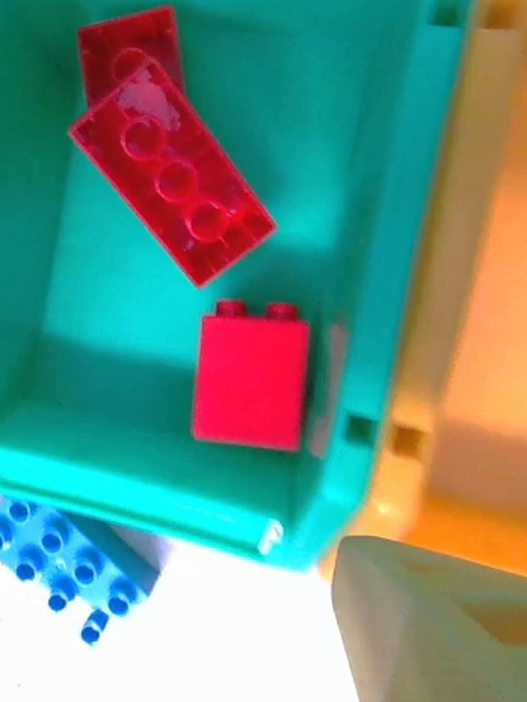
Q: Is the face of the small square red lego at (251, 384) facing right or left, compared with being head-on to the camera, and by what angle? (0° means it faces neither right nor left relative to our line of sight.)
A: left by 2°
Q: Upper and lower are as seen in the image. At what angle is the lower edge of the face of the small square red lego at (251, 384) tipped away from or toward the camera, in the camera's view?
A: away from the camera by 6°
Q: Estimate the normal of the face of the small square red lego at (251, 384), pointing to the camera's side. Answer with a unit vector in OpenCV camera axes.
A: [-0.01, 0.05, -1.00]
